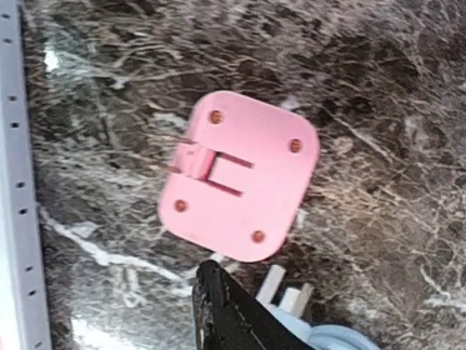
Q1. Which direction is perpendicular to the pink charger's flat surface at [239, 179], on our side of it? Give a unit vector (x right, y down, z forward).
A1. x=-0.03, y=0.10, z=-0.99

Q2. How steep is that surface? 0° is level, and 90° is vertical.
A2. 1°.

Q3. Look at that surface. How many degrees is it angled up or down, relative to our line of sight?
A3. 6° down.

